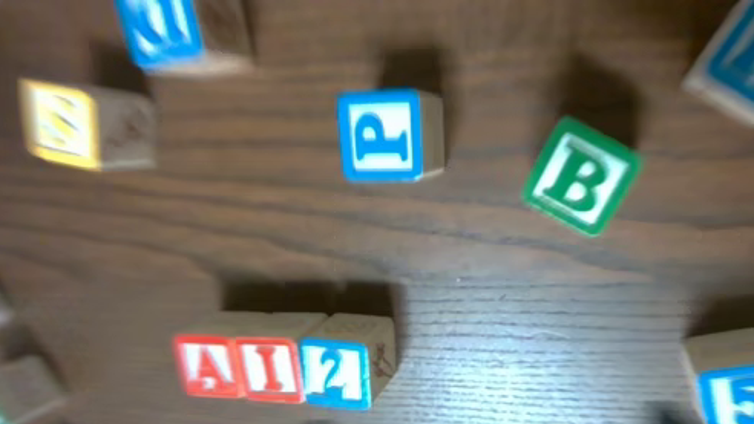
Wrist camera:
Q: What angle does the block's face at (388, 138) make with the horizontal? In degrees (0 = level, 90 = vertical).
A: 0°
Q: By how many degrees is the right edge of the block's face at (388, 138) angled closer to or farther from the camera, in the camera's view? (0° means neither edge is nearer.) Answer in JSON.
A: {"direction": "closer", "degrees": 22}
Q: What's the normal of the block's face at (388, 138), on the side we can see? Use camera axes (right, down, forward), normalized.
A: (-0.39, 0.16, -0.91)
